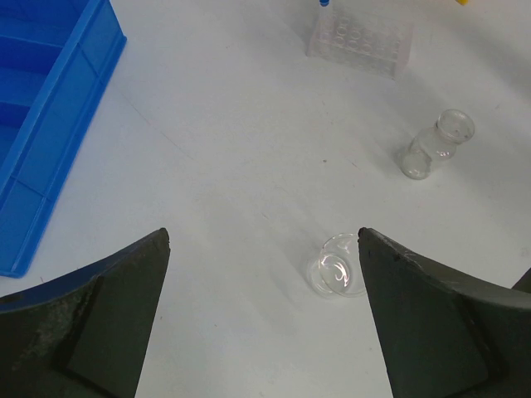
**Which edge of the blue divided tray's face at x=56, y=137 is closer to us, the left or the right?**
the left edge

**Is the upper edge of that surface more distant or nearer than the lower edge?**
nearer

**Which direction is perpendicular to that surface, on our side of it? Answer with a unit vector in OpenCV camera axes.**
(0.98, 0.20, 0.05)

